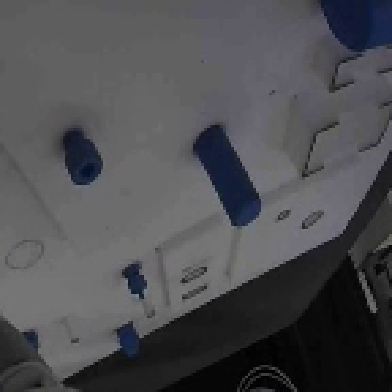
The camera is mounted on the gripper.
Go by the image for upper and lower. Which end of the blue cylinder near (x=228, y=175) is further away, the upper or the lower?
The upper end.
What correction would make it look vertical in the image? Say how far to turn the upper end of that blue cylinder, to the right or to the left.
Turn it to the right by 27 deg.
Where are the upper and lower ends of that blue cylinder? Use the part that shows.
(x=204, y=130) and (x=250, y=221)
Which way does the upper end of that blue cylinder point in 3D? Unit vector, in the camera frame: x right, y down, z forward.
x=-0.46, y=-0.80, z=0.39
